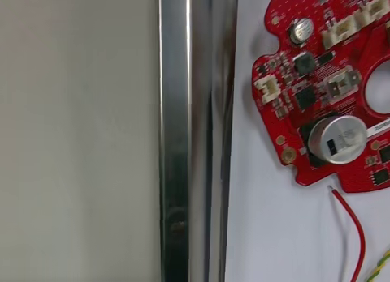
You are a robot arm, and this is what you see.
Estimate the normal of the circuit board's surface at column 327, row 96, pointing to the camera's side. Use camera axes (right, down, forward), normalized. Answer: x=0.02, y=0.09, z=-1.00
